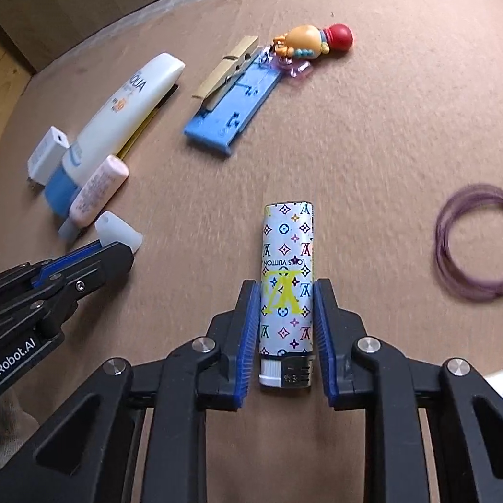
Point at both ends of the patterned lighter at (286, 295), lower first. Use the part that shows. (287, 387) and (286, 201)
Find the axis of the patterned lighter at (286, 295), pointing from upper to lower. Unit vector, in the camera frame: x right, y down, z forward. [-0.02, 0.99, -0.17]
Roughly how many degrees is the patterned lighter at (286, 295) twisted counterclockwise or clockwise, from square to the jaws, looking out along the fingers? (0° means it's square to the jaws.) 0°.
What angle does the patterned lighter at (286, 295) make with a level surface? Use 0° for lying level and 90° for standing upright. 1°.
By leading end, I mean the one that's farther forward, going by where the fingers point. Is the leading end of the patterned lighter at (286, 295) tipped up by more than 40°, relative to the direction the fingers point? Yep.
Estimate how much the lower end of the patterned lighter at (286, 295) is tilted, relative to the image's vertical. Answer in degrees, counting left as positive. 0
